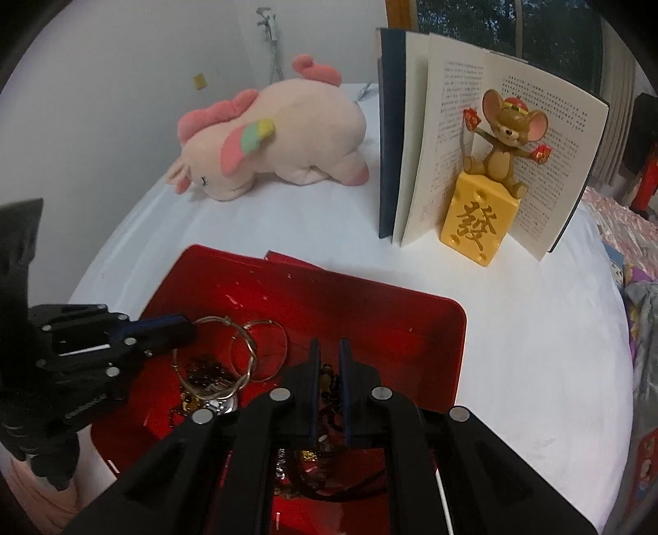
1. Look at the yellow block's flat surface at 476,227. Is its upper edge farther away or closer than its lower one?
Closer
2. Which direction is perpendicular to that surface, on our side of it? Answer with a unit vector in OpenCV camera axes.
(-0.66, 0.60, -0.44)
